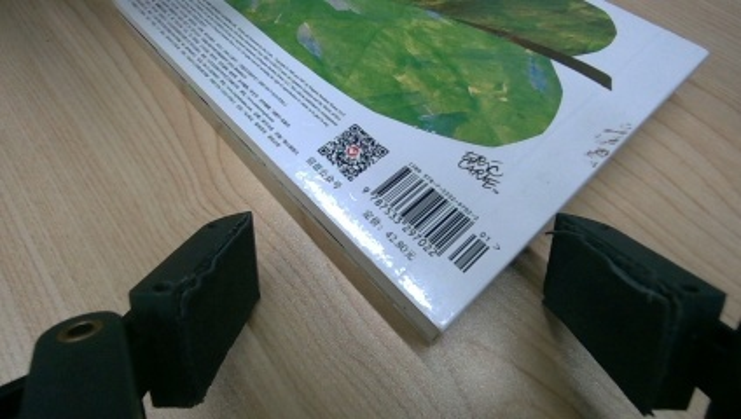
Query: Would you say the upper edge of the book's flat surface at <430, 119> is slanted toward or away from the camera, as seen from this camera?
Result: away
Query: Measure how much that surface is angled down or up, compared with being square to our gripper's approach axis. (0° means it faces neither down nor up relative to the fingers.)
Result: 45 deg up
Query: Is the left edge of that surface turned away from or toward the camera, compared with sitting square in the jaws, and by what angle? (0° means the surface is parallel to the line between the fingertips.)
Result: 3 deg away
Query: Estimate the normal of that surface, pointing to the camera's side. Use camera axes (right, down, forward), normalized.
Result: (-0.04, -0.46, -0.89)
